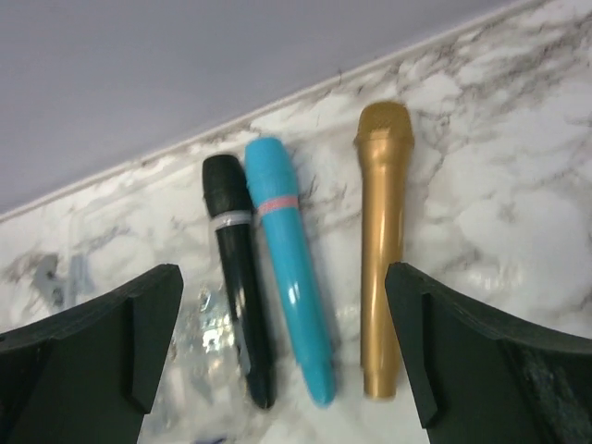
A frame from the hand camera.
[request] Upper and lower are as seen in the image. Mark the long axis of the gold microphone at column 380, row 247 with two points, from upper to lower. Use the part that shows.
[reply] column 385, row 101 and column 374, row 398
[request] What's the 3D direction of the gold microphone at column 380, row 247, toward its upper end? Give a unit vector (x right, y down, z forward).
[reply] [0.05, -1.00, 0.07]
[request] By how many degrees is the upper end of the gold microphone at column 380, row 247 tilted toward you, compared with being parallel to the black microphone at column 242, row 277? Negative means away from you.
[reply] 4
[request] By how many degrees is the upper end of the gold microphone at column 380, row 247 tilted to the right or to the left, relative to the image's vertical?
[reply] 2 deg right
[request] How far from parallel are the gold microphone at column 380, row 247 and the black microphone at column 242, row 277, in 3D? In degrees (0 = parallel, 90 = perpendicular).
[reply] 15 deg
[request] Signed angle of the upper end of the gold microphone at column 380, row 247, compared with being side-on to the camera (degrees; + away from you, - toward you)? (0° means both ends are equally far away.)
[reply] 1
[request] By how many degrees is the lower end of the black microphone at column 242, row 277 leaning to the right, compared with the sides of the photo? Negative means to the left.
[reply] 9
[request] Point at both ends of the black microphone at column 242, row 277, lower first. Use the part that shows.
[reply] column 264, row 409 and column 222, row 154
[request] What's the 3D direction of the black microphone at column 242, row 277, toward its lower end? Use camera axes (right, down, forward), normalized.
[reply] [0.19, 0.96, -0.19]
